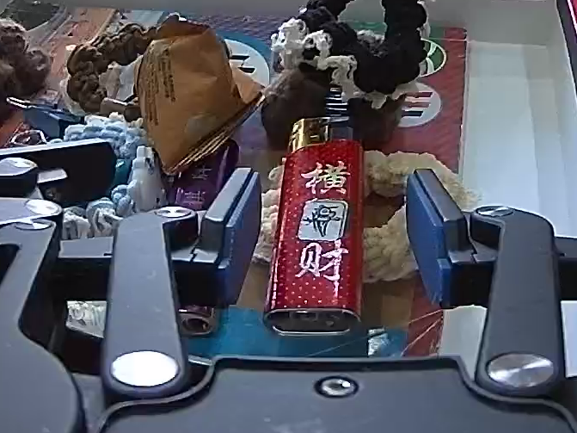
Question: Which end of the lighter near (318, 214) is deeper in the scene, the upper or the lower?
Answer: The upper end.

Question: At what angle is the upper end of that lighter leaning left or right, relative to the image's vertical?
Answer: 3° right.

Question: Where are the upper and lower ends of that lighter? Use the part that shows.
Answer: (324, 91) and (313, 335)

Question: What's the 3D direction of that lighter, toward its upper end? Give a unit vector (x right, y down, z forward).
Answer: (0.07, -0.71, 0.70)

